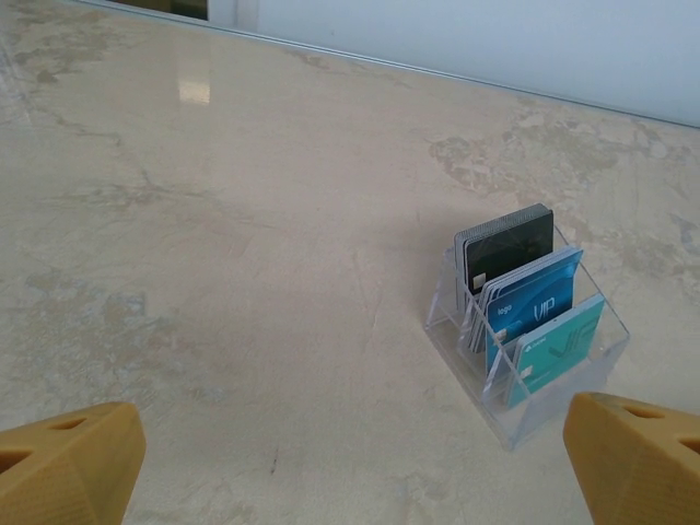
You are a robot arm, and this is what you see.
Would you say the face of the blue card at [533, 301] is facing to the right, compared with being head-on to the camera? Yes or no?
Yes
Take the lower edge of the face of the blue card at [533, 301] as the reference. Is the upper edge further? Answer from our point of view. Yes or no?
No
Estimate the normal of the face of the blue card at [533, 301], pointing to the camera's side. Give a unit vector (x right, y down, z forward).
[0.52, 0.22, -0.83]
